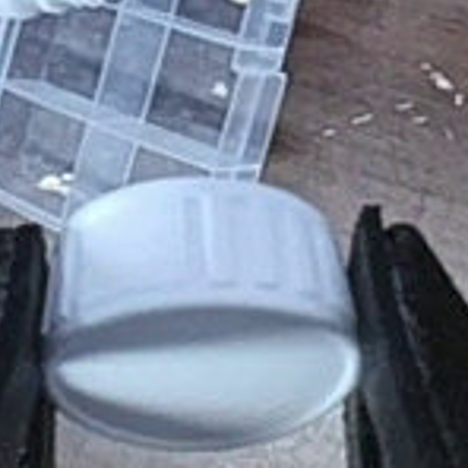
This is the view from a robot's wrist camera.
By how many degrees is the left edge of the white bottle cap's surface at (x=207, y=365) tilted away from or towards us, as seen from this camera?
5° towards us
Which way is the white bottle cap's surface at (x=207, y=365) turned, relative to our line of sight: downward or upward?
downward
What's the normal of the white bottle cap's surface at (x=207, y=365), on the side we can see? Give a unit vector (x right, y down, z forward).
x=0.07, y=0.74, z=-0.67
